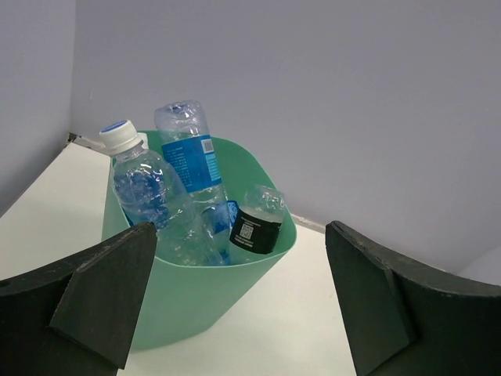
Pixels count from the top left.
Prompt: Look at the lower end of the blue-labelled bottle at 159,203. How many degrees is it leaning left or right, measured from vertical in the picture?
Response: Right by 34°.

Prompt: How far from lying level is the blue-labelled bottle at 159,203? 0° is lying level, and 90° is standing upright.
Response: 46°.

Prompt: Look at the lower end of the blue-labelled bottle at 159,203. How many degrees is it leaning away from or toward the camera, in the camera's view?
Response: Away from the camera by 29°.

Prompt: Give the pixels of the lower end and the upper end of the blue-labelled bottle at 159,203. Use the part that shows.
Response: 208,274 and 107,126

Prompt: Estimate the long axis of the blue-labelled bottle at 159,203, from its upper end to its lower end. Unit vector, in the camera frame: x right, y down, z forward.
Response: x=0.34, y=0.77, z=0.54

